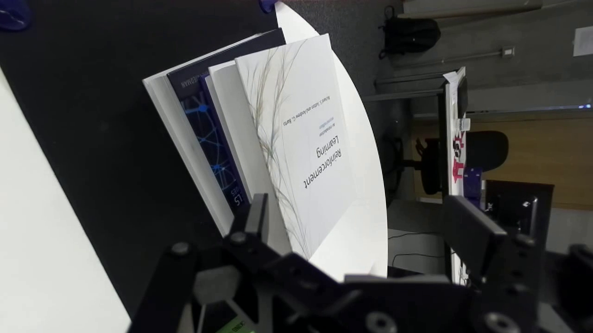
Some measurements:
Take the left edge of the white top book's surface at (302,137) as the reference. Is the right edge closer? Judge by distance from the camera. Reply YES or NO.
NO
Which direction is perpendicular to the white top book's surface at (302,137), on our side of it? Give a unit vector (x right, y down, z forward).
(0.83, 0.01, -0.56)
